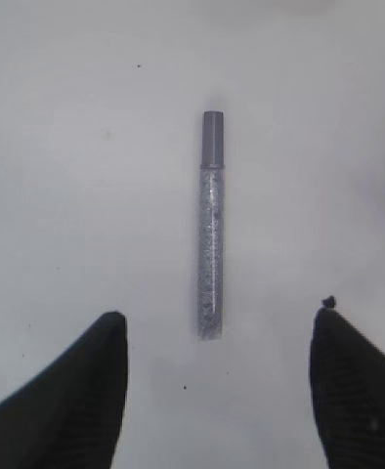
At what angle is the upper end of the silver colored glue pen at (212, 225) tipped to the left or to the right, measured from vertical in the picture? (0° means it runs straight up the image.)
1° to the right
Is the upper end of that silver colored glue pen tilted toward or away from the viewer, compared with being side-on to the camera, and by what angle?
2° toward the viewer
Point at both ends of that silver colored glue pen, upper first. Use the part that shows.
(214, 111) and (209, 339)
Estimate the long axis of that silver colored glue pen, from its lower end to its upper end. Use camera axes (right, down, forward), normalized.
(0.02, -1.00, -0.05)
